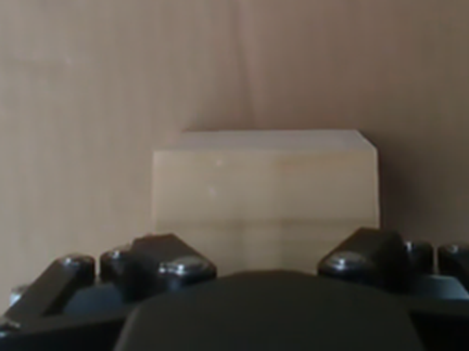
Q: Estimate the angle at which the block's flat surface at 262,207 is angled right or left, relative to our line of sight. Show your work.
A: Normal (right, down, forward): [-0.11, -0.04, -0.99]
Result: left by 4 deg
